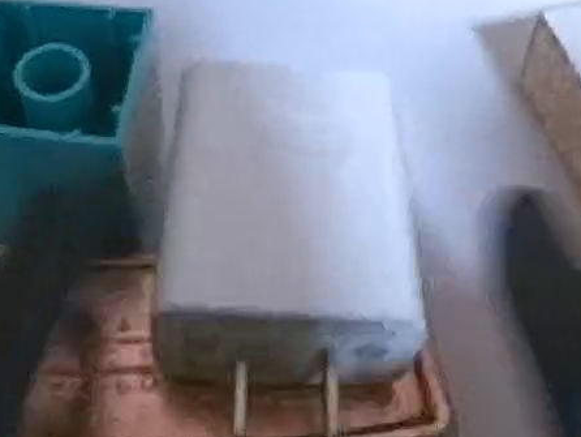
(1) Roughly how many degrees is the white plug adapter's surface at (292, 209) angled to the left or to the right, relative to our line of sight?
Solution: right by 6 deg
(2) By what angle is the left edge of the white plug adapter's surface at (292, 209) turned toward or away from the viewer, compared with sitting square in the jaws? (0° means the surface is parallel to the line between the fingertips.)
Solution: toward by 4 deg
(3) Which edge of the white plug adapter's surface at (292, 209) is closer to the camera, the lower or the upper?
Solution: lower
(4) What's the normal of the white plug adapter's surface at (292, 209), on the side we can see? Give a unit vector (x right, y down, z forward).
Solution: (0.08, -0.54, -0.84)
